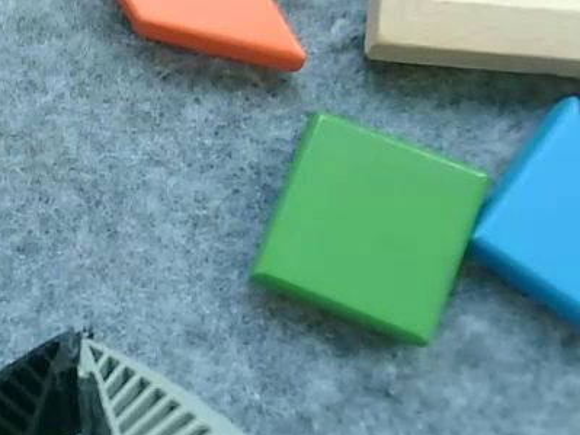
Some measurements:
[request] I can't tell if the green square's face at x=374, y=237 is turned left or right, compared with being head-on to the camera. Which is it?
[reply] Right
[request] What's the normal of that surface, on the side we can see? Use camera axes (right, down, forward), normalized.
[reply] [0.20, -0.16, -0.97]
